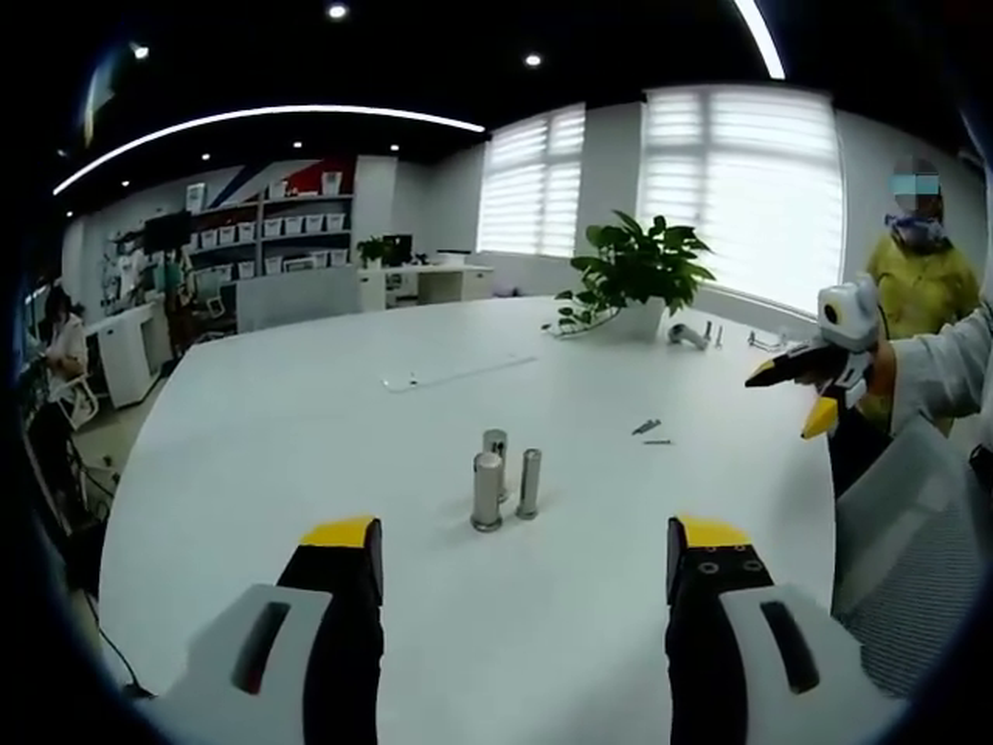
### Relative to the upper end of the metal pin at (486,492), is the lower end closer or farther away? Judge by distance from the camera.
farther away

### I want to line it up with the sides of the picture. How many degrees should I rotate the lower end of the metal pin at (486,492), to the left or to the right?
turn it to the right by 1°

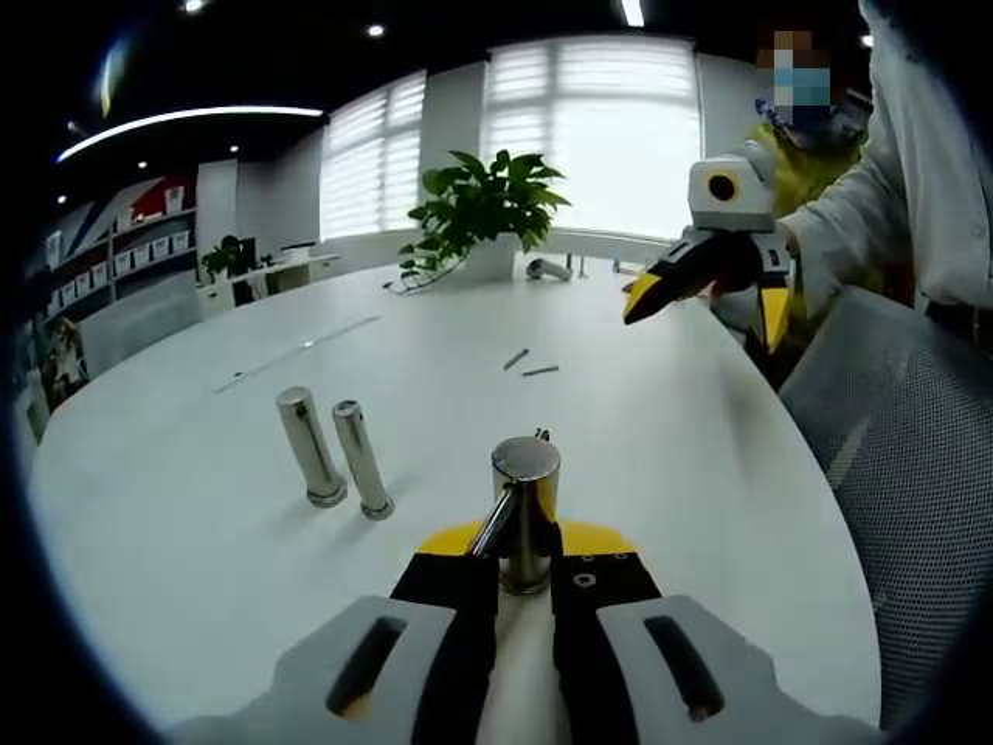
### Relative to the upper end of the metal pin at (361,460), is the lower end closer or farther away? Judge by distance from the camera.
farther away

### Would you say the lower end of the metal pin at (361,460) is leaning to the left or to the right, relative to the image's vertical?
to the right

